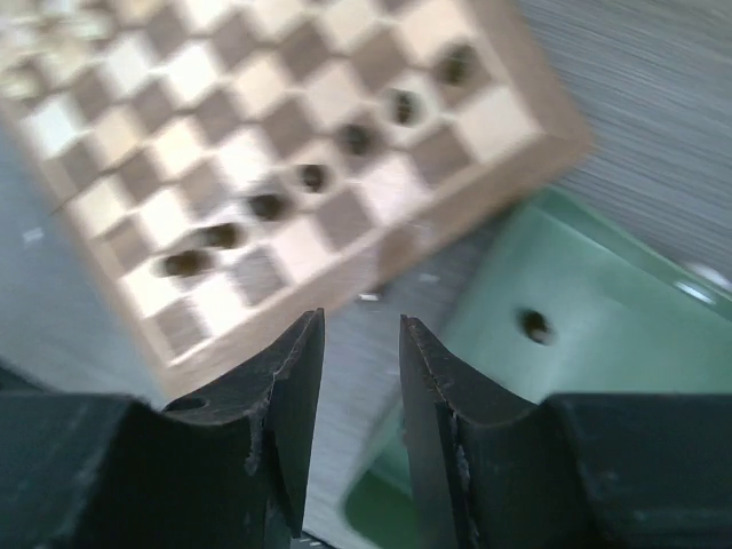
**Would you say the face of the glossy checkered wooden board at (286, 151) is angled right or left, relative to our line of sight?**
left

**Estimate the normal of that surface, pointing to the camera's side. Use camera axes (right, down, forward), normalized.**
x=-0.17, y=0.10, z=-0.98

